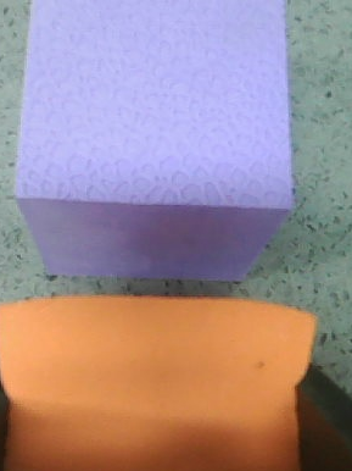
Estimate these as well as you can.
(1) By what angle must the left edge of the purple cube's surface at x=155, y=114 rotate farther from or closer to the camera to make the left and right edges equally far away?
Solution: turn it farther from the camera by 3 deg
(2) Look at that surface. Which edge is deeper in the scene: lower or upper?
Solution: upper
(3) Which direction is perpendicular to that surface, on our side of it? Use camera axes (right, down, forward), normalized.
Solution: x=0.07, y=-0.35, z=-0.94
